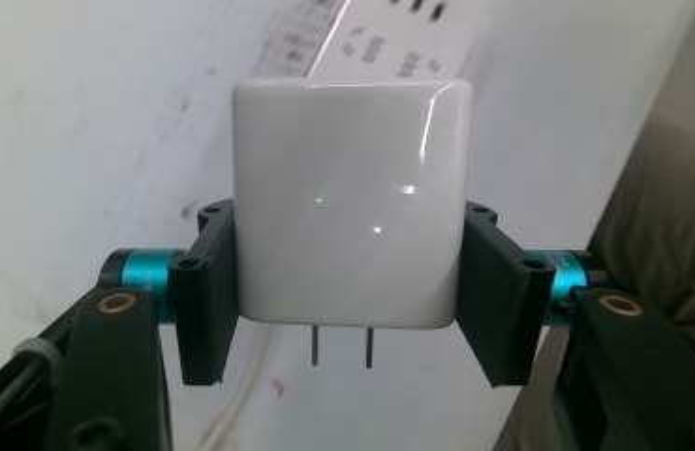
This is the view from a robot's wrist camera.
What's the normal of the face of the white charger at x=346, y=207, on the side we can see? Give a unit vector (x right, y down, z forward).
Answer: (0.01, 0.19, -0.98)
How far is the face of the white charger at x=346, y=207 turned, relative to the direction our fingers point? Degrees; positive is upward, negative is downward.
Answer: 6
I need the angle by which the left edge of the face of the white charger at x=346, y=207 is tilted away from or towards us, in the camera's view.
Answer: 1° towards us
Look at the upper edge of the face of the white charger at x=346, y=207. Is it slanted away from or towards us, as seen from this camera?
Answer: towards us
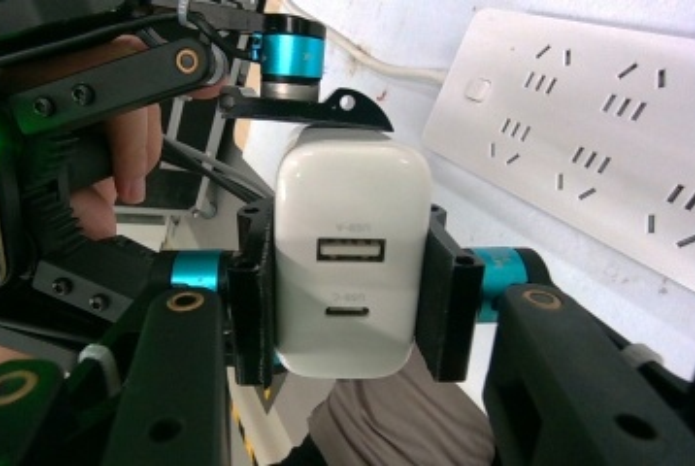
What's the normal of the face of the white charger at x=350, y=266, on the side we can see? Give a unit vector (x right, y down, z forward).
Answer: (0.12, 0.28, -0.95)
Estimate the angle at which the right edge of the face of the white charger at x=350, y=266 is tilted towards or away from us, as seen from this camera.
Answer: 7° away from us
